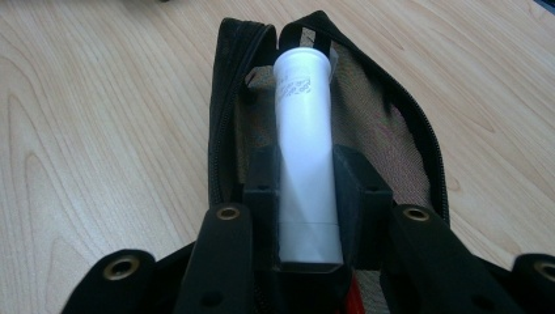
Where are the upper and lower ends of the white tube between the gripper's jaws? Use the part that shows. (301,48) and (310,264)
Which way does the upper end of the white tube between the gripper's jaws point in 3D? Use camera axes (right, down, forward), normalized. x=-0.01, y=-0.94, z=0.35
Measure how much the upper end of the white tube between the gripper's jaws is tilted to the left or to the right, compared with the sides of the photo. Left by 3°.
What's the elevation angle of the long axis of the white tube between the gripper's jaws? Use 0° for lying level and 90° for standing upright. 7°.
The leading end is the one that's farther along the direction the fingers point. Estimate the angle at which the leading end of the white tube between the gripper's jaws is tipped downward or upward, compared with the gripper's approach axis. Up by 52°.
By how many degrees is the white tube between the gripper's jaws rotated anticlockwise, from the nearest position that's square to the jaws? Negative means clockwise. 1
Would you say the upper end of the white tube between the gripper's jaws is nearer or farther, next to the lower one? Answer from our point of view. Farther.
